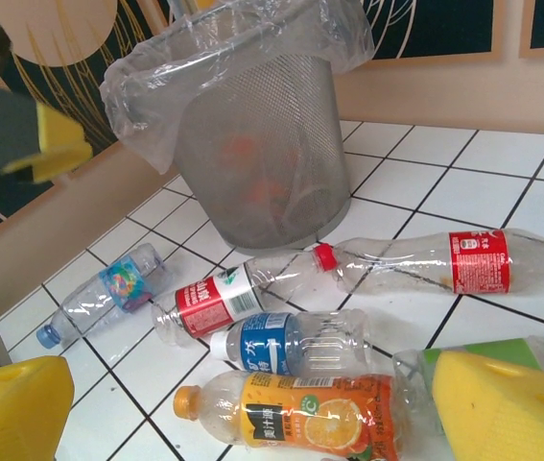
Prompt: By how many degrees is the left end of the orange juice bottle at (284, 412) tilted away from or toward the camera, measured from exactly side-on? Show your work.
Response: Ends: left (174, 403); right (403, 420)
Axis, right to left (right, down, forward): x=-0.92, y=0.14, z=0.38
Result: away by 24°

